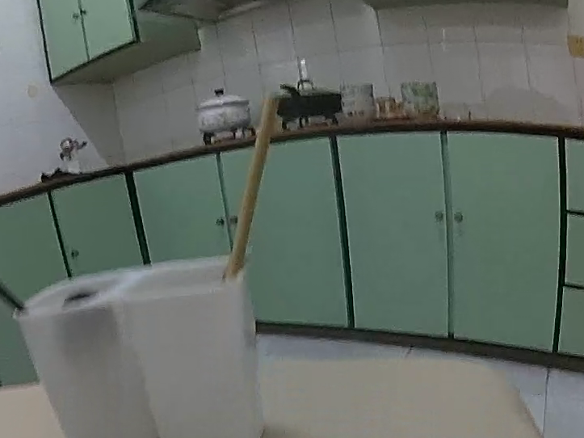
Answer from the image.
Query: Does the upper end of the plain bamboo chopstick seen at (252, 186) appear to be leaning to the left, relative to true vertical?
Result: Nope
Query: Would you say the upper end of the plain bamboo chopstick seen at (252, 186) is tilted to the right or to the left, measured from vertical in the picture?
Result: Right
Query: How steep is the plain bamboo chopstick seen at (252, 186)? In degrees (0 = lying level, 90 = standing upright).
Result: 69 degrees
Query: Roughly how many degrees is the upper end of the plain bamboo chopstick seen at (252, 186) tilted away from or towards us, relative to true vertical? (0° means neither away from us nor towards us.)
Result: 4 degrees away
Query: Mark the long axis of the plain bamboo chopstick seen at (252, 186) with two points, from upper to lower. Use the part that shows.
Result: (273, 95) and (232, 279)
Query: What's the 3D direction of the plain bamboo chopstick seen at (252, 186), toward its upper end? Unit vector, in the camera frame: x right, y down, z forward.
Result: [0.23, -0.97, -0.04]
